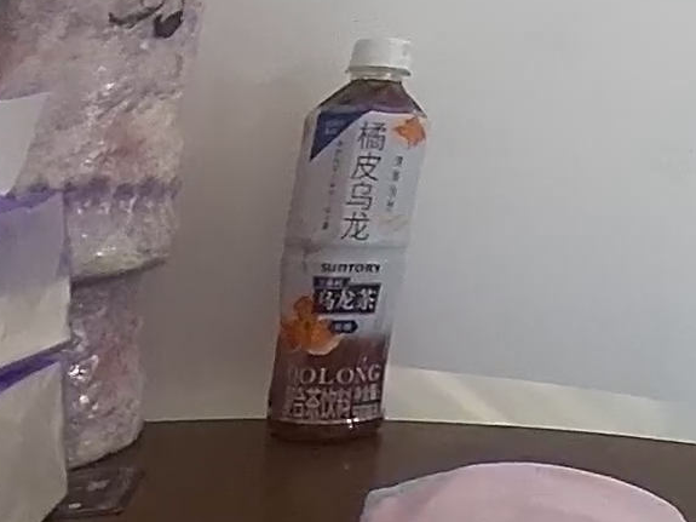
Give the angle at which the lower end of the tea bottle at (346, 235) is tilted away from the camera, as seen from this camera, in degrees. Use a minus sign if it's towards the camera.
3
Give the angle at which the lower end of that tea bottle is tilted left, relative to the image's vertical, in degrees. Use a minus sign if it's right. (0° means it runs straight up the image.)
9
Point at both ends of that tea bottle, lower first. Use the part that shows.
(324, 438) and (386, 37)
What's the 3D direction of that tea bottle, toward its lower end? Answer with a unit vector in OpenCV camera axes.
[-0.08, 0.99, 0.08]
